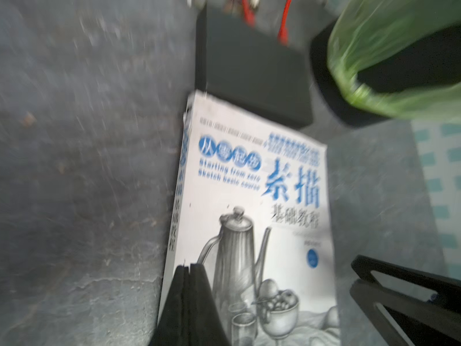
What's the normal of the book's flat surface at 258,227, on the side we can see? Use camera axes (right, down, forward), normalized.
[0.63, -0.16, -0.76]
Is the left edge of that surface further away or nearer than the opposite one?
Nearer
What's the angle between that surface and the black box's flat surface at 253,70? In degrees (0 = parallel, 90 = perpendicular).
2°
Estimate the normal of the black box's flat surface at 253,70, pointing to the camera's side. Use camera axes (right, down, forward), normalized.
[0.61, -0.14, -0.78]
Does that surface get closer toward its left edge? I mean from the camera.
Yes
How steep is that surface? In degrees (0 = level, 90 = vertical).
2°
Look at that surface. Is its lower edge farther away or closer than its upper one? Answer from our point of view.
Closer
